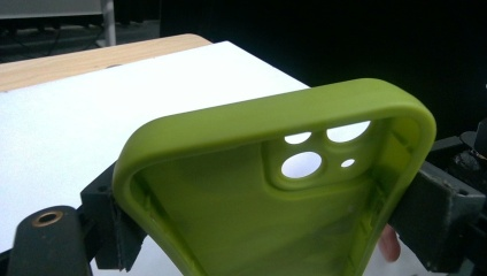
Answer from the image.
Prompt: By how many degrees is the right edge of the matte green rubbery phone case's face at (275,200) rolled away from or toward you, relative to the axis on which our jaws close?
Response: 8° away from me

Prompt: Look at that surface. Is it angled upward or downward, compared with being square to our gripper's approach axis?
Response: Downward

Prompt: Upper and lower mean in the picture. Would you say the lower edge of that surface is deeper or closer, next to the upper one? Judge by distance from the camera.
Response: Deeper

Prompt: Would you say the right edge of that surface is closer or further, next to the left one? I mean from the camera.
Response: Further

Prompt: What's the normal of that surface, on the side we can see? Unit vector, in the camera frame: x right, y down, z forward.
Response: x=0.14, y=0.56, z=-0.82

